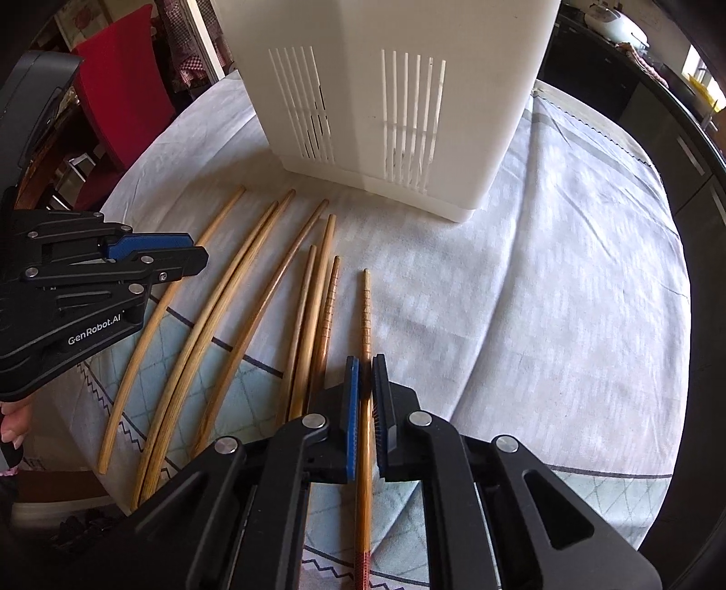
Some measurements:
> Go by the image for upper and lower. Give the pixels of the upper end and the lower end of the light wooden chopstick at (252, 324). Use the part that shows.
(325, 199) and (194, 456)
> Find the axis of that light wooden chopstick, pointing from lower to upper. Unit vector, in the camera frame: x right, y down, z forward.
[0.41, -0.86, 0.30]
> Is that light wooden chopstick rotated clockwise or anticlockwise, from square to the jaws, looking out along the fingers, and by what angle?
Clockwise by 28 deg.
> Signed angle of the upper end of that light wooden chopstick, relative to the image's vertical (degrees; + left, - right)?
-27
